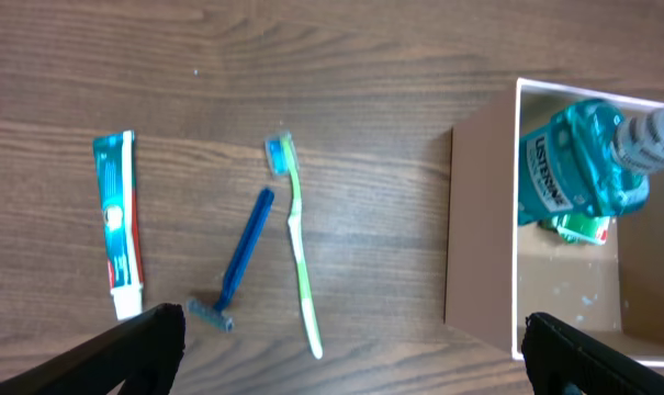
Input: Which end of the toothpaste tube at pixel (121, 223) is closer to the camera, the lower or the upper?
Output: The lower end
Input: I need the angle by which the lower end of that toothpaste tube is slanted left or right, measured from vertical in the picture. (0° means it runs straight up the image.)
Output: Right by 5°
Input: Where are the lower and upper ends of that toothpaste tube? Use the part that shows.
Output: (129, 317) and (113, 130)
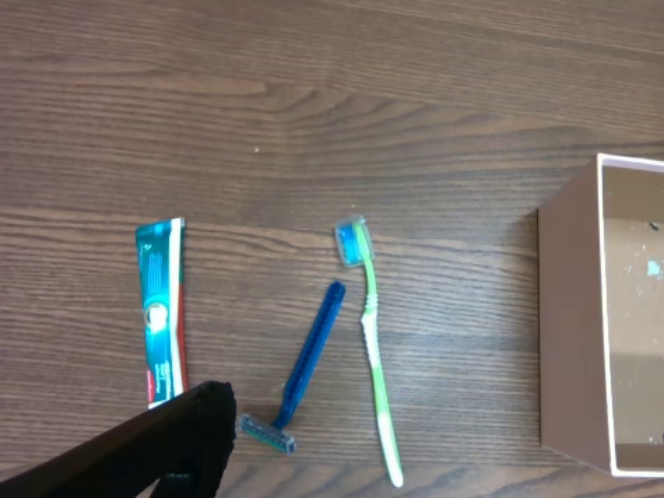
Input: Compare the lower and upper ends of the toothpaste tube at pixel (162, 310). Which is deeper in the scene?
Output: The upper end
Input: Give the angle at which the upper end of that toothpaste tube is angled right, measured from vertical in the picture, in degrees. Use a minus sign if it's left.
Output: -4
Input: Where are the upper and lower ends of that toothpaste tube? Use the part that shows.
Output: (156, 218) and (170, 404)
